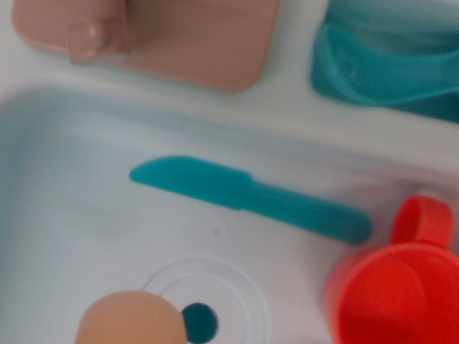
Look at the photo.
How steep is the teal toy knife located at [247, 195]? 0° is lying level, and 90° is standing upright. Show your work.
Ends: left [134, 160]; right [370, 232]
Axis, right to left (right, down, forward): (-0.95, -0.29, -0.11)
Up: (0.11, 0.04, -0.99)
Result: 0 degrees
